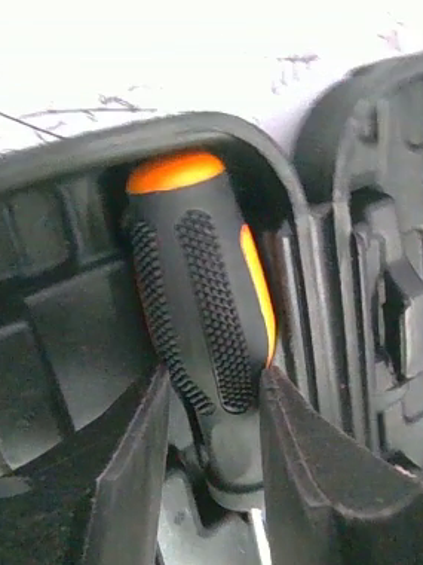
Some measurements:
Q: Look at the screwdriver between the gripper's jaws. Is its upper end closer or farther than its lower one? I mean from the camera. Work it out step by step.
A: Ends: upper column 172, row 154; lower column 229, row 416
Axis, lower to upper (right, down, forward): [-0.18, -0.89, -0.41]
Result: closer
